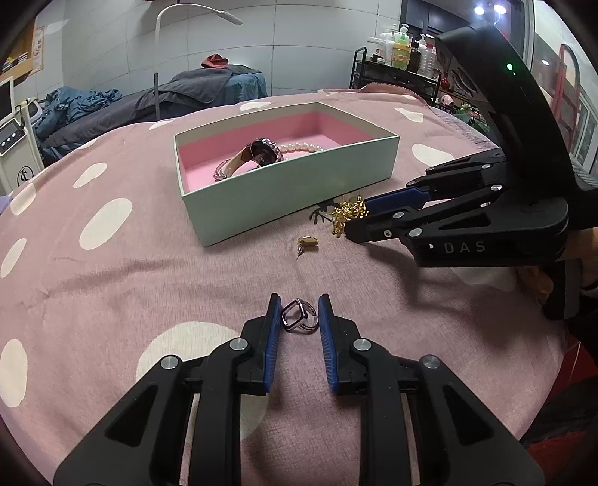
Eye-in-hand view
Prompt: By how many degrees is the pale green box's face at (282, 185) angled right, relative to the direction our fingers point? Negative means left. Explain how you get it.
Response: Normal (right, down, forward): [0.50, 0.62, -0.60]
Fingers: [-0.01, -0.27, 0.96]
Result: 33

